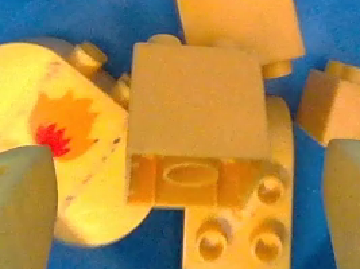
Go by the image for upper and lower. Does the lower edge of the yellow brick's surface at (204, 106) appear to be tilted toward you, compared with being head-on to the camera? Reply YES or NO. YES
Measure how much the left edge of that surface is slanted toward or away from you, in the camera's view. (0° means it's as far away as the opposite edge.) Toward me by 7 degrees.
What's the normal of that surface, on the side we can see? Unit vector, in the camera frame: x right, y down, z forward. [0.06, -0.41, -0.91]
